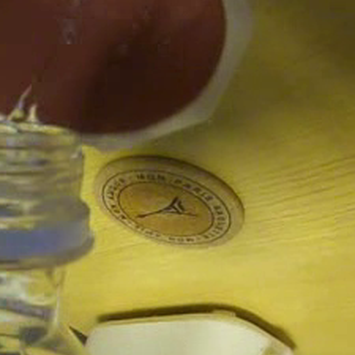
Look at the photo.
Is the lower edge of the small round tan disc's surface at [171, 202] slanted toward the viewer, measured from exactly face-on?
no
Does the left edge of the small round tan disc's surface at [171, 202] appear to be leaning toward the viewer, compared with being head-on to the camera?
no
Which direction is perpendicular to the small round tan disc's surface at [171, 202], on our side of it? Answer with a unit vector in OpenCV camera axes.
[-0.25, 0.75, -0.62]
